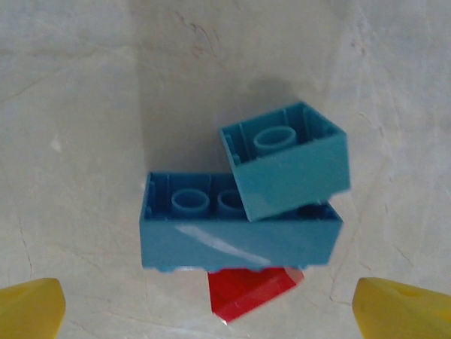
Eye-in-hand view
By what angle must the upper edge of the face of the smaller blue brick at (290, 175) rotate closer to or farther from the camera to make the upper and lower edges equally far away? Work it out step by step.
Normal (right, down, forward): x=0.13, y=0.44, z=-0.89
Result: turn it 29° farther from the camera
